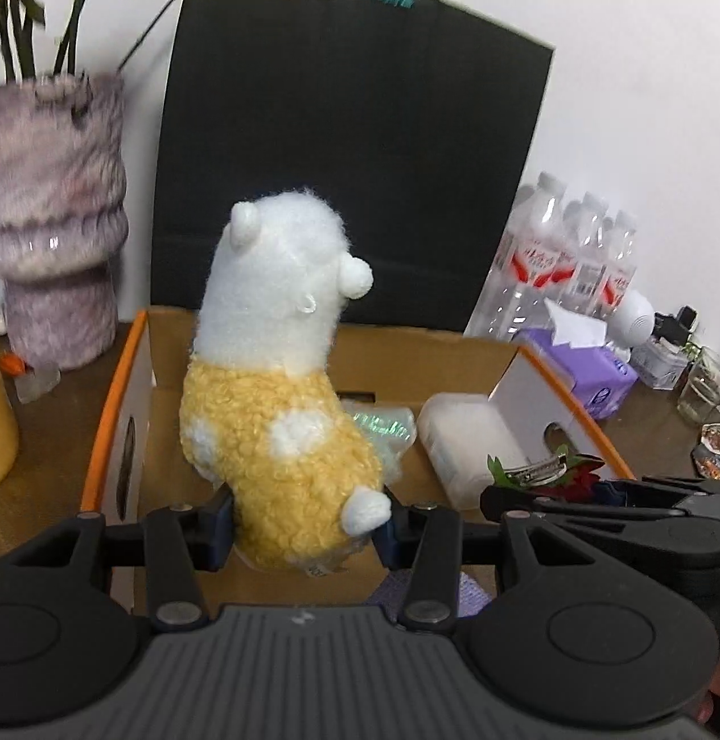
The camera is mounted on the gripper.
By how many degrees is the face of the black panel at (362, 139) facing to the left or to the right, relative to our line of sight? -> 13 degrees to the right
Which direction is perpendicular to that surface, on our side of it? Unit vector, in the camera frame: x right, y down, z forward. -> (0.21, 0.57, -0.80)
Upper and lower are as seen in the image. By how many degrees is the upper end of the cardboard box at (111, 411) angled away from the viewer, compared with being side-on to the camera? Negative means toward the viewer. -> 48
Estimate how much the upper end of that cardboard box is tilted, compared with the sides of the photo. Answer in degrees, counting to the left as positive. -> -15
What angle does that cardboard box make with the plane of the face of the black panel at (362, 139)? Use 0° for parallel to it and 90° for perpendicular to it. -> 86 degrees
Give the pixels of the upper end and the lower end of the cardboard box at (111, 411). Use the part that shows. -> (143, 310) and (87, 514)
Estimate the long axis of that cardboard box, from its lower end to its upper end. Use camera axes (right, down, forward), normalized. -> (-0.24, -0.62, 0.75)
